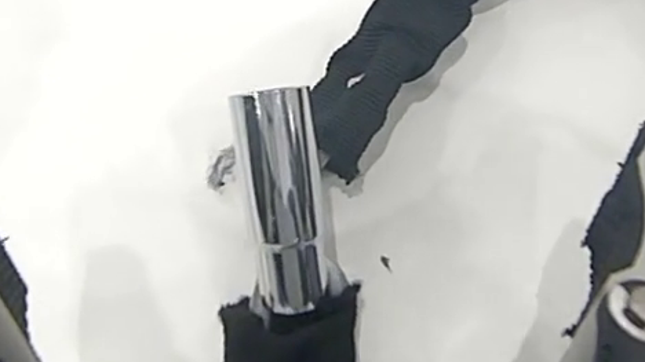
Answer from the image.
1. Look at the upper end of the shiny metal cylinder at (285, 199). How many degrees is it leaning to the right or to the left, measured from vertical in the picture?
To the left by 10 deg.
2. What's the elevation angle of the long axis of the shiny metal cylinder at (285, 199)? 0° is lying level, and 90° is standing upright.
30 deg.
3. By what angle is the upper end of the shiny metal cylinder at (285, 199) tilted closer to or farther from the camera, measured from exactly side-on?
Closer to the camera by 10 deg.
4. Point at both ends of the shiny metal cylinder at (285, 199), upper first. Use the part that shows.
(267, 90) and (304, 312)
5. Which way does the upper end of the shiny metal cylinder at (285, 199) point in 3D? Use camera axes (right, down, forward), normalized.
x=-0.16, y=-0.98, z=-0.15
